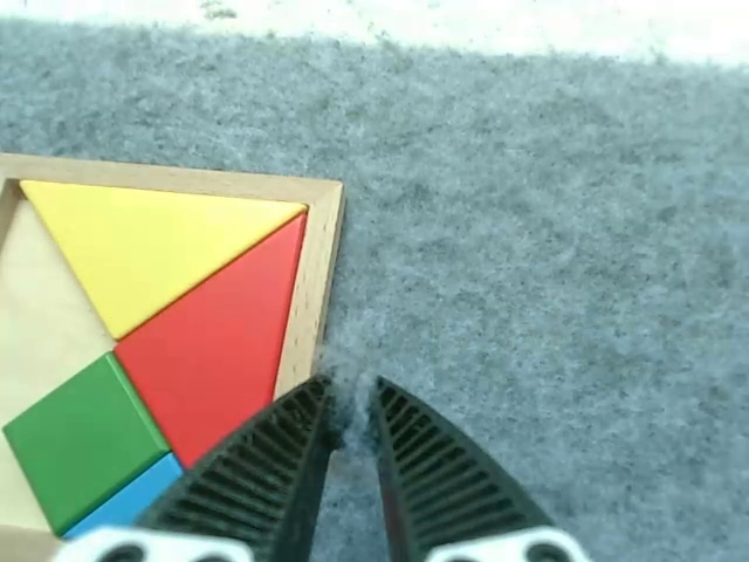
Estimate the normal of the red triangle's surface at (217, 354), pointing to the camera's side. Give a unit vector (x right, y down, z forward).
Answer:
(-0.05, -0.33, -0.94)
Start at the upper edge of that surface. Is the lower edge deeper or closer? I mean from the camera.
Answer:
Closer.
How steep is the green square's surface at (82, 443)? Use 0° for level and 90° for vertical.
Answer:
0 degrees.
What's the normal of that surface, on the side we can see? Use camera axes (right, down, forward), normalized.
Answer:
(-0.07, -0.33, -0.94)
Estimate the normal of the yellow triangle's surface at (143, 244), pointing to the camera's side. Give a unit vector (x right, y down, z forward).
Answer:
(-0.06, -0.34, -0.94)
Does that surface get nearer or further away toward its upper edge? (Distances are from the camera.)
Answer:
Further away.
